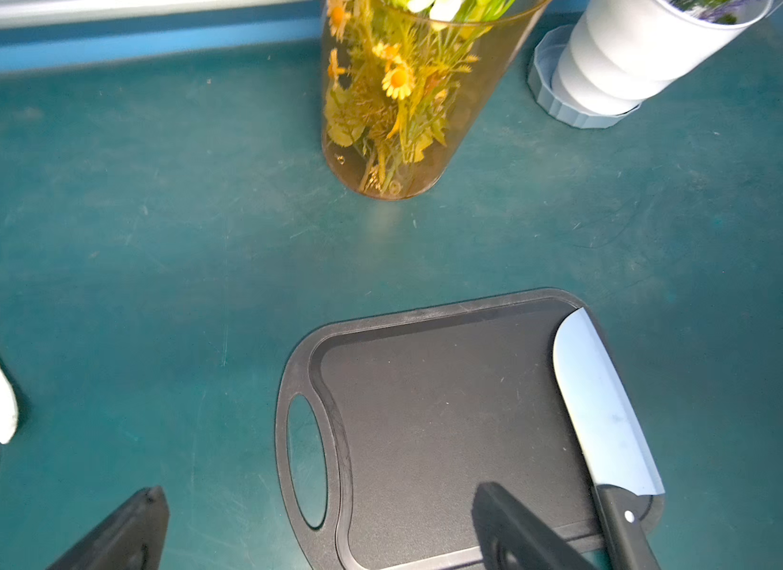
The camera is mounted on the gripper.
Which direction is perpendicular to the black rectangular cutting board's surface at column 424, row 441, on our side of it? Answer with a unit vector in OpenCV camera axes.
(0.24, -0.35, -0.91)

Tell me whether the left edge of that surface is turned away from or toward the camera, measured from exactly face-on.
toward

